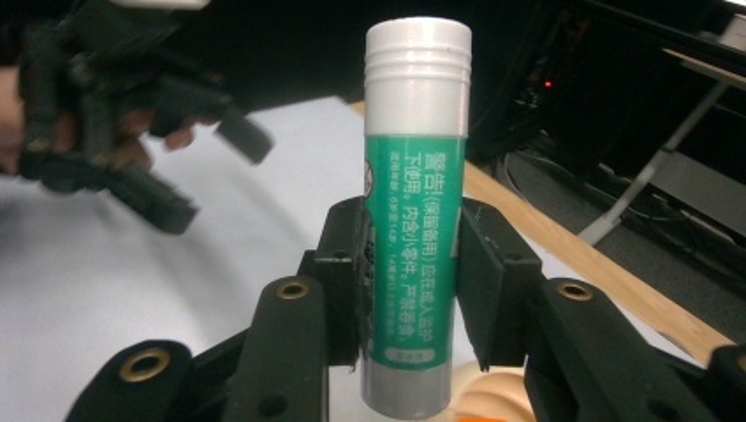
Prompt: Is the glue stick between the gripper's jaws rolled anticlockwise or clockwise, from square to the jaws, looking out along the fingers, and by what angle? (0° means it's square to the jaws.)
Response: clockwise by 1°

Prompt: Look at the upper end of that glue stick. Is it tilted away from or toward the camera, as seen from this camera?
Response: toward

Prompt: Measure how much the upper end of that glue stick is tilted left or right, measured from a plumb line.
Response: left by 26°

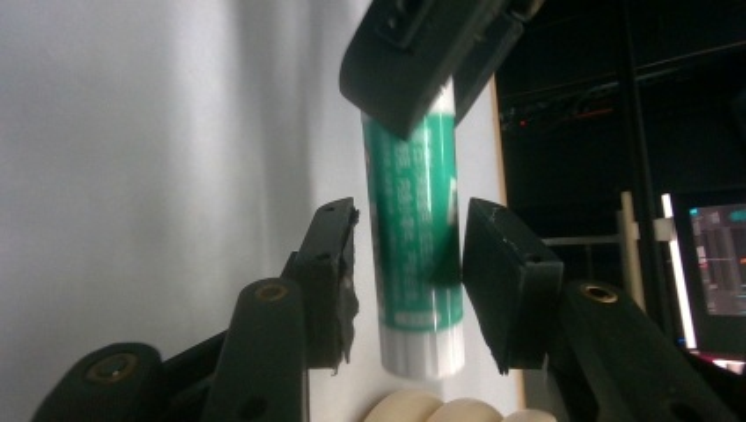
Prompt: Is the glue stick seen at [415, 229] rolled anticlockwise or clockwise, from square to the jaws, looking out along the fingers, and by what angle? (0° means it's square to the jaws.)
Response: anticlockwise by 3°

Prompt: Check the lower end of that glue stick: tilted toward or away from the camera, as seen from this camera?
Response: away

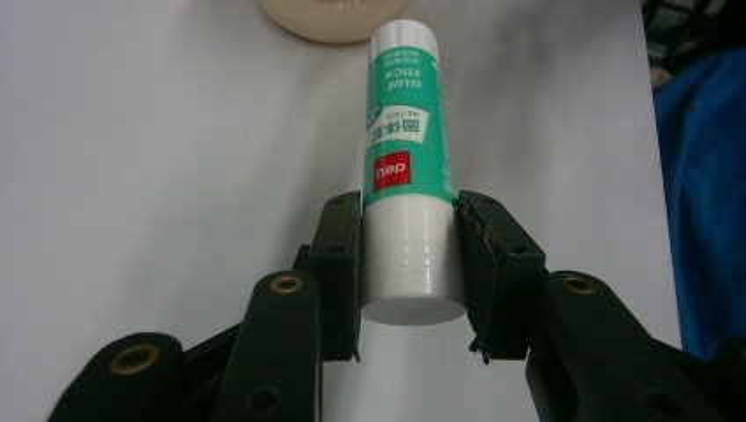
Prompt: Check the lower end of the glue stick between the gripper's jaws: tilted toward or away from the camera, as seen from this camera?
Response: toward

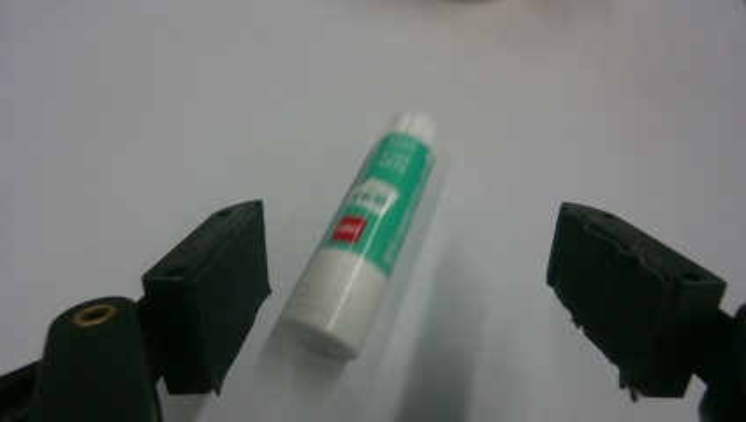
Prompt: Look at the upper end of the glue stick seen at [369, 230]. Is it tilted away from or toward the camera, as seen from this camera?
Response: away

